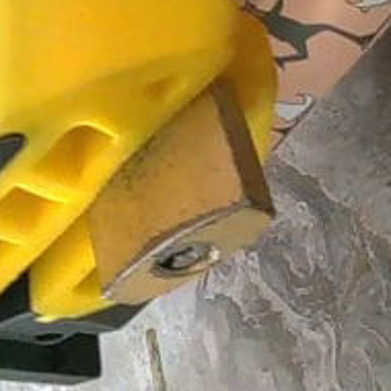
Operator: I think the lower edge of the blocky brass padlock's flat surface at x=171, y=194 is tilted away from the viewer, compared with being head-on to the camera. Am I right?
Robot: no
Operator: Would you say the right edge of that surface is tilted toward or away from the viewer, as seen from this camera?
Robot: toward
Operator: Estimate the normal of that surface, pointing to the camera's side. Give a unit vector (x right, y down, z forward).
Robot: [-0.57, -0.27, -0.78]
